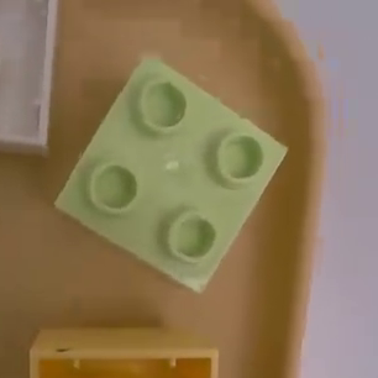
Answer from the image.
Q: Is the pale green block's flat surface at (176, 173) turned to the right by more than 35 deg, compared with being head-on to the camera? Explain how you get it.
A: Normal (right, down, forward): x=0.25, y=-0.09, z=-0.96
Result: No.
